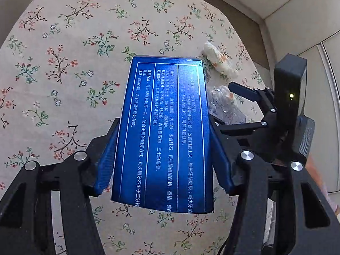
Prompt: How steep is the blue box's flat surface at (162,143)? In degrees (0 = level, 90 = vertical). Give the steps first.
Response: Normal (right, down, forward): [0.03, -0.37, -0.93]
Up: [0.45, -0.10, -0.89]
Result: 29 deg

